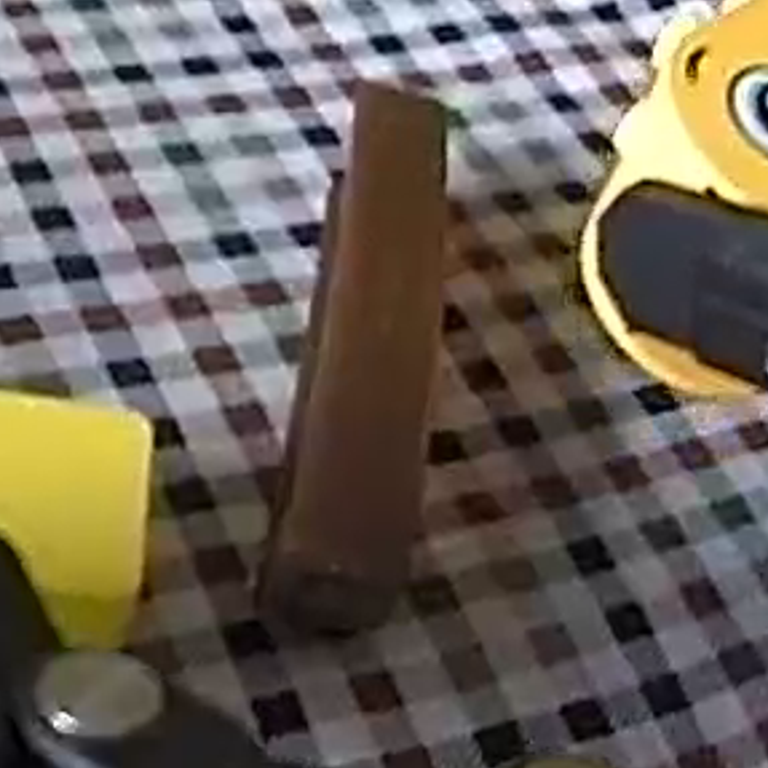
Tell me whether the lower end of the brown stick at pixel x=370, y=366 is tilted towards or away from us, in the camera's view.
Towards.
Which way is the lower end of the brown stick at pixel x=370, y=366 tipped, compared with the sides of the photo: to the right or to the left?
Left.
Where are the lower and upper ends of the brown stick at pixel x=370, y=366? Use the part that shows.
x=319, y=644 and x=402, y=84
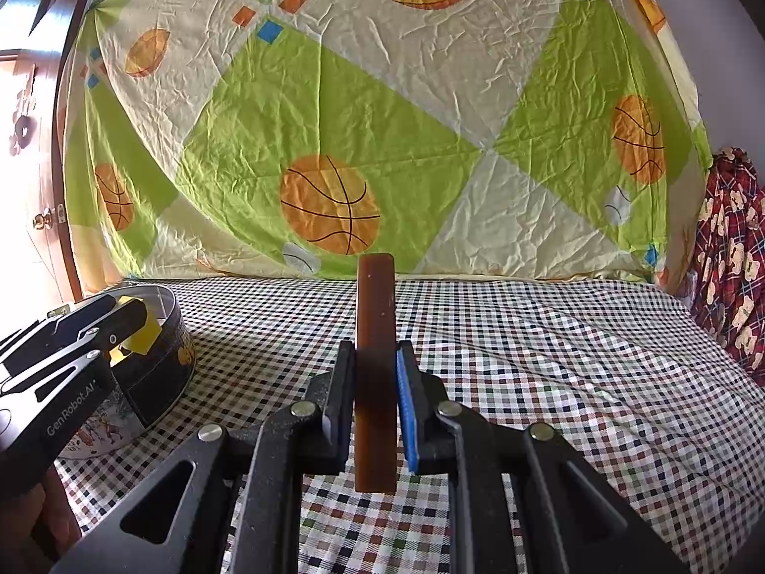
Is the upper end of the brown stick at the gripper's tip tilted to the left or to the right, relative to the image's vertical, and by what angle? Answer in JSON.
{"direction": "right", "degrees": 1}
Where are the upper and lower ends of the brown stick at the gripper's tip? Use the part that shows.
x=378, y=253 and x=374, y=492
